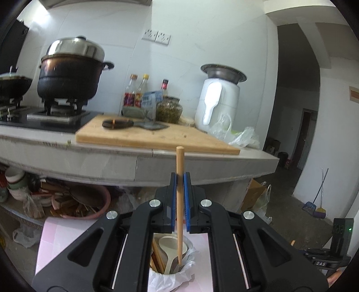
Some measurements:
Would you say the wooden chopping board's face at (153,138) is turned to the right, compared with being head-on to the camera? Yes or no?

Yes

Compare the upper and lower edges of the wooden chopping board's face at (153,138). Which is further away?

The upper edge

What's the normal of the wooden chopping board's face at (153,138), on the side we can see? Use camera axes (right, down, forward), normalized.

x=0.22, y=-0.94, z=-0.27

